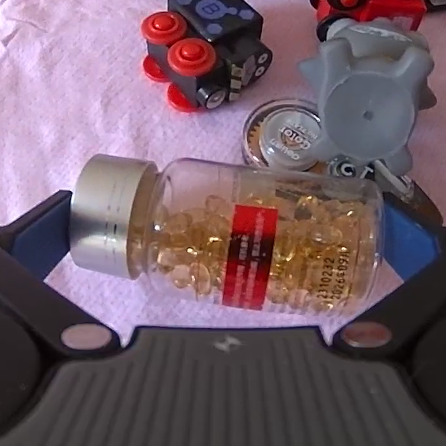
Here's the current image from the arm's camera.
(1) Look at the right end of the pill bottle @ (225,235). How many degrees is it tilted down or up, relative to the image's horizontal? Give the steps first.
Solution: Ends: right (380,258); left (71,201)
Result: Down by 10°.
